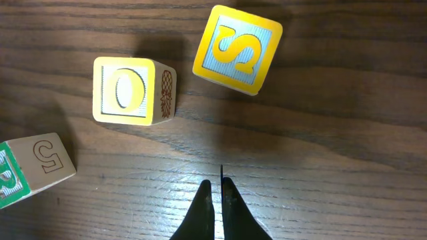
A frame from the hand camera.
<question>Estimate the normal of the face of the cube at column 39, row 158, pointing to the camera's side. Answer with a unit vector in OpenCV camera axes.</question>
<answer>(0.88, -0.43, -0.18)</answer>
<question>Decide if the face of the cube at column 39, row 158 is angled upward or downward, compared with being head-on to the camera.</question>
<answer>Up.</answer>
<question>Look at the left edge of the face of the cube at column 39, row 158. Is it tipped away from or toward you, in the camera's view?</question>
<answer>Toward.</answer>
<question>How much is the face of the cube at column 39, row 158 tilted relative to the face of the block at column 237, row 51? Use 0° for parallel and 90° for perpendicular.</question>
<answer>89 degrees.</answer>
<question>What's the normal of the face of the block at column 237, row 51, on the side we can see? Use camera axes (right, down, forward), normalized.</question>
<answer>(-0.14, 0.10, -0.99)</answer>
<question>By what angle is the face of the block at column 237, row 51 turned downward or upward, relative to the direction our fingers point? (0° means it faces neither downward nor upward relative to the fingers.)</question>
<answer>Up by 19 degrees.</answer>
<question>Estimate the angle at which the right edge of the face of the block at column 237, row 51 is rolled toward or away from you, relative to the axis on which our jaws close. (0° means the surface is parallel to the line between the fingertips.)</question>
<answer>Toward by 8 degrees.</answer>
